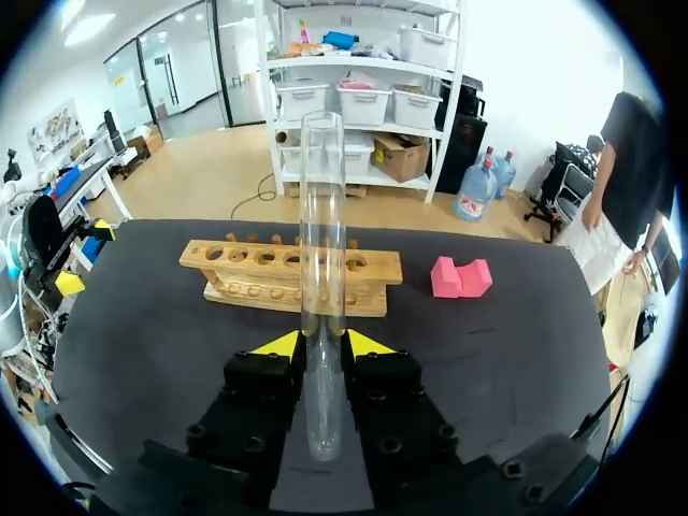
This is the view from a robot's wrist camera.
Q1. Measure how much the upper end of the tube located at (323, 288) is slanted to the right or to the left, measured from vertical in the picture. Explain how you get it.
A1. Ends: upper (325, 112); lower (325, 460)
Result: 0 degrees.

